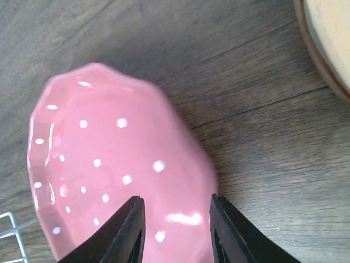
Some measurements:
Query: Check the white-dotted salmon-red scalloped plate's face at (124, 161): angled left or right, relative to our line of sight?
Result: left
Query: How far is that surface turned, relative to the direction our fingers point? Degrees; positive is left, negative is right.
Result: 27
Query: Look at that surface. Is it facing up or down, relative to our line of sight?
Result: down
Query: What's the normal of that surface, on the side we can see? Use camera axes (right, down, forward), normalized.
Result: [-0.45, 0.10, -0.89]
